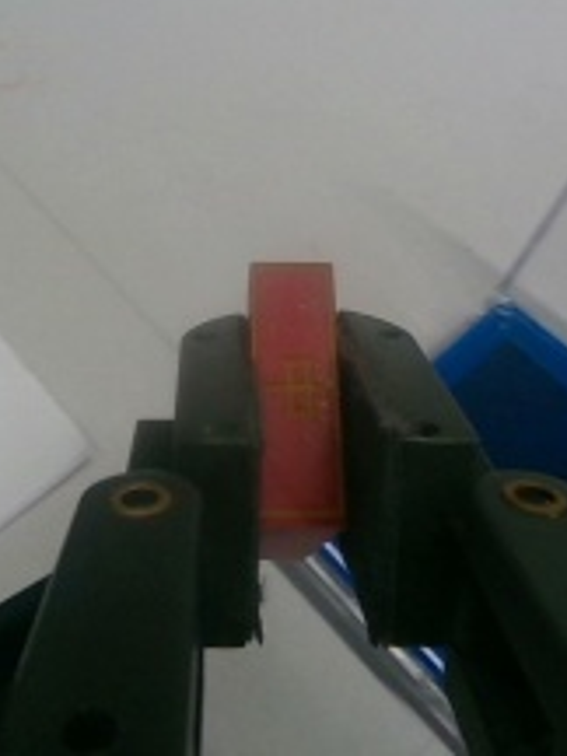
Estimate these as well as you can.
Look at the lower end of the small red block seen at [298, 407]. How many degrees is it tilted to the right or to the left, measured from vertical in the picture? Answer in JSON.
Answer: {"direction": "right", "degrees": 4}
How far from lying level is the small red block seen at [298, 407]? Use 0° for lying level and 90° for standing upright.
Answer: 6 deg
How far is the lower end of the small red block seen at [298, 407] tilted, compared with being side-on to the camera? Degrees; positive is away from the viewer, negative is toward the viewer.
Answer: -22
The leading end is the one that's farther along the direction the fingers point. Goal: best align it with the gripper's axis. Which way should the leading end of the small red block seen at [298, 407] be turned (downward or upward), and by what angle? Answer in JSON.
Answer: {"turn": "down", "degrees": 46}
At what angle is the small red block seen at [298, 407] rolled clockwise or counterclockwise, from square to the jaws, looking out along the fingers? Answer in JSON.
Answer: {"direction": "CCW", "degrees": 1}
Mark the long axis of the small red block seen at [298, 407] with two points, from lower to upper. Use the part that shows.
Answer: [308, 558] and [289, 262]
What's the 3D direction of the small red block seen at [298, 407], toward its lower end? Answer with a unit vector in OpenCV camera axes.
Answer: x=0.05, y=0.92, z=-0.39
